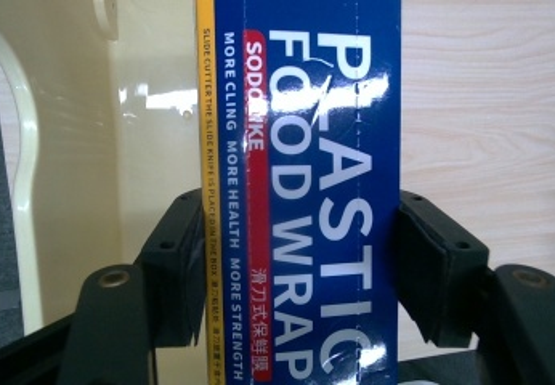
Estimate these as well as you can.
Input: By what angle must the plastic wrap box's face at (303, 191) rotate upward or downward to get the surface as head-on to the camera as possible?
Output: Turn it up by 3 degrees.
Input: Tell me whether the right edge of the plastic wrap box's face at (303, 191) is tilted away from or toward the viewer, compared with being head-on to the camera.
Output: Away.
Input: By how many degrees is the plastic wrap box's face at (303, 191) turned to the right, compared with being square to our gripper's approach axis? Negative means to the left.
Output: 6
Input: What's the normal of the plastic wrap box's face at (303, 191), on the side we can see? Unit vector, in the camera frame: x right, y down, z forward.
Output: [0.15, 0.06, -0.99]
